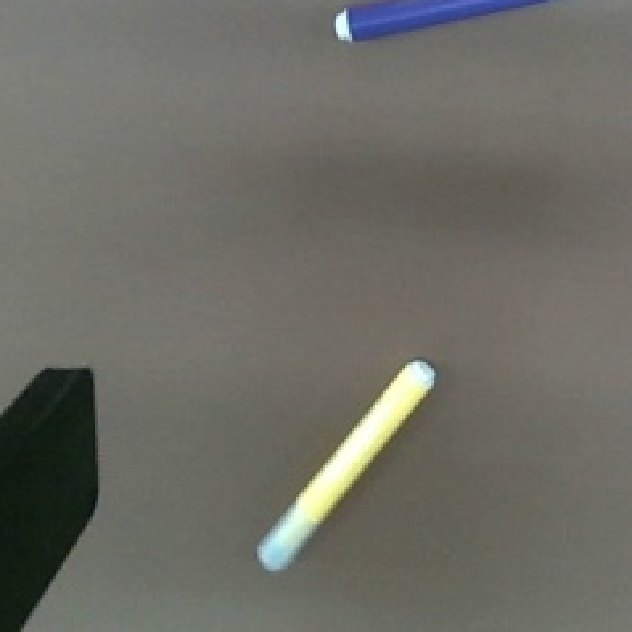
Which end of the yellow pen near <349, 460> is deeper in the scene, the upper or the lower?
the lower end
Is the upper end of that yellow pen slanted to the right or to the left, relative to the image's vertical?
to the right
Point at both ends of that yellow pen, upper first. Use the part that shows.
<428, 363> and <264, 565>
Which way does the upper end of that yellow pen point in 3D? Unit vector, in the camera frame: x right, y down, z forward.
(0.55, -0.70, -0.45)
